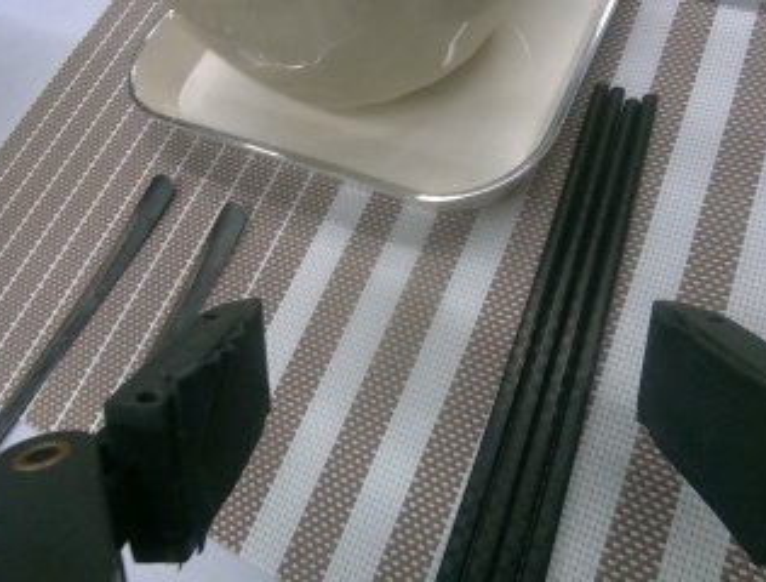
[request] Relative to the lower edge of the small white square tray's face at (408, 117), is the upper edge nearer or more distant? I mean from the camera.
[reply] More distant.
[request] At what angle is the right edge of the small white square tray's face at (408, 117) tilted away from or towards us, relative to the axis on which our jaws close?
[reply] Towards by 12 deg.
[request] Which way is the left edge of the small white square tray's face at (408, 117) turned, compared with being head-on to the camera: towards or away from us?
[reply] Away.
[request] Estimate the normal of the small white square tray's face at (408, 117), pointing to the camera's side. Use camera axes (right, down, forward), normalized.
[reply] x=-0.24, y=-0.39, z=-0.89
